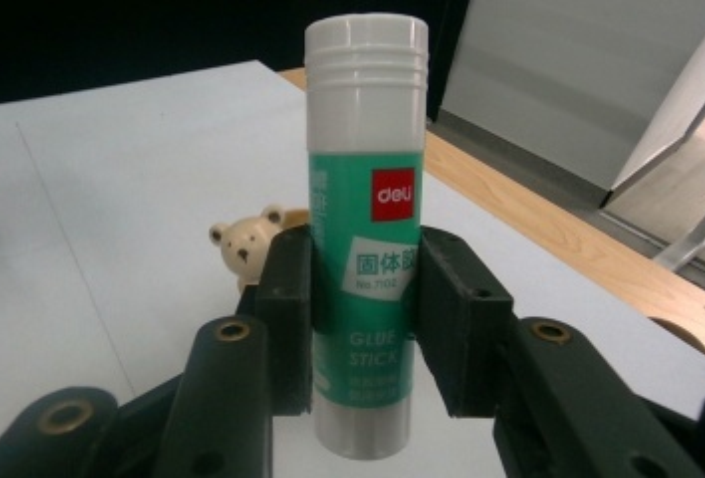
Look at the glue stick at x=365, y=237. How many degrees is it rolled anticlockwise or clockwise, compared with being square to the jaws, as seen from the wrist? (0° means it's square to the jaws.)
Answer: 0°
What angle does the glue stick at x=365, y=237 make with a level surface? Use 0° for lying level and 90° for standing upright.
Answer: 59°
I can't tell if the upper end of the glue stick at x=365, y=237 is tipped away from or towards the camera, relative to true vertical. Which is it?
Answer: away from the camera
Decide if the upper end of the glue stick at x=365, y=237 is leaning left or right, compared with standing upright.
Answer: left
